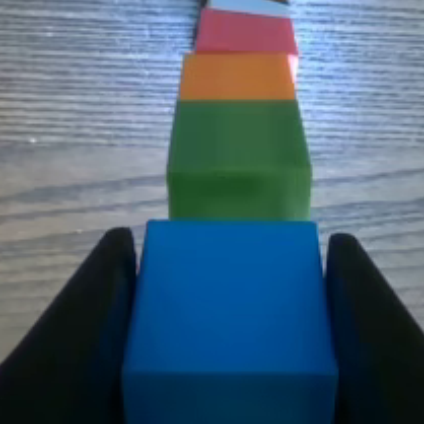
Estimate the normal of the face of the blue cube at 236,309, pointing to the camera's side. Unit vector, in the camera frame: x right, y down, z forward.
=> [-0.01, -0.68, -0.73]
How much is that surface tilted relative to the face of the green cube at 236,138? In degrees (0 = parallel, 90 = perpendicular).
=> 4 degrees.
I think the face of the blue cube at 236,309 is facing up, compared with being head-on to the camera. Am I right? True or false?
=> True.
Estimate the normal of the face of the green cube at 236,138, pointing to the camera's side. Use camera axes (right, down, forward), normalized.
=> [-0.03, -0.73, -0.68]
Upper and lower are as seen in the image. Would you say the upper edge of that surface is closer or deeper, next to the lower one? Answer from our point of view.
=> Deeper.
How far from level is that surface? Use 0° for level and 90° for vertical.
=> 83 degrees.
